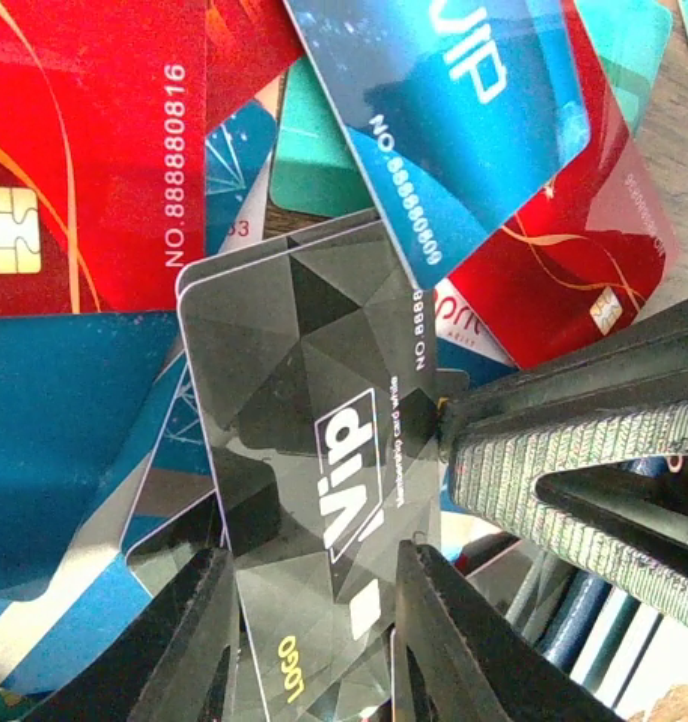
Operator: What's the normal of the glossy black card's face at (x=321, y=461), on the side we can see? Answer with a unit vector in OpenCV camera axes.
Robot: (0.61, 0.29, -0.74)
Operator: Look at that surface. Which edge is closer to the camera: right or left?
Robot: The left edge.
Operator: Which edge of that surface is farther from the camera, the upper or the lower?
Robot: The lower edge.
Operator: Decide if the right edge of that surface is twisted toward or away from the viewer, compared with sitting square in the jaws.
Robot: Away from the viewer.
